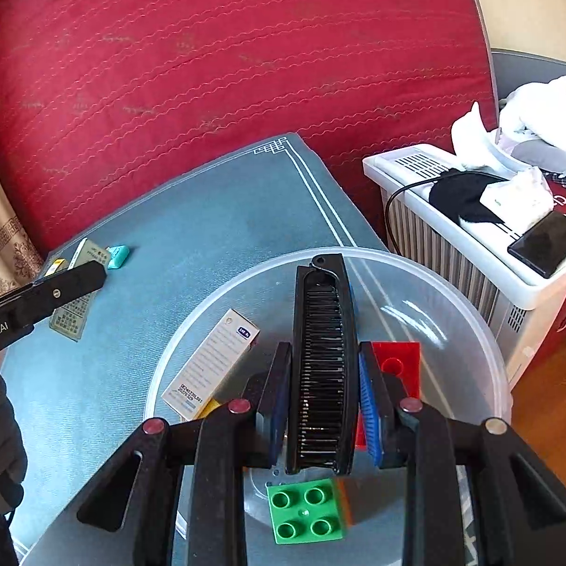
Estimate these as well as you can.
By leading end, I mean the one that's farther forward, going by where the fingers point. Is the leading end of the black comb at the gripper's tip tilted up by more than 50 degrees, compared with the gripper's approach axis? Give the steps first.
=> Ends: upper column 327, row 254; lower column 321, row 475
Axis, lower to upper (right, down, forward): [0.11, -0.81, 0.58]
Fingers: [0.13, -0.27, 0.95]
Result: No.
